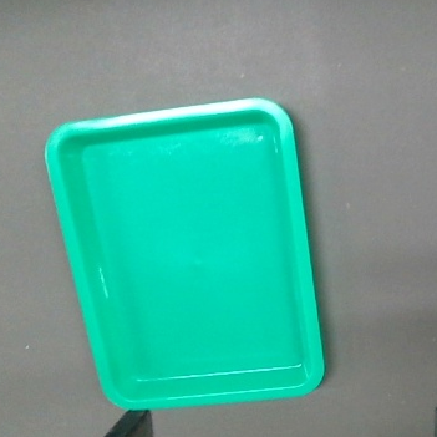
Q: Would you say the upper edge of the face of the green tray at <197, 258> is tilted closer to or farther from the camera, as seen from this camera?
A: closer
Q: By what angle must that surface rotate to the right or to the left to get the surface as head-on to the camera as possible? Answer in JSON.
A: {"turn": "right", "degrees": 17}
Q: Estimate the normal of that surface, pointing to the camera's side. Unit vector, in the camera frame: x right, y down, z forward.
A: x=-0.25, y=0.15, z=-0.96
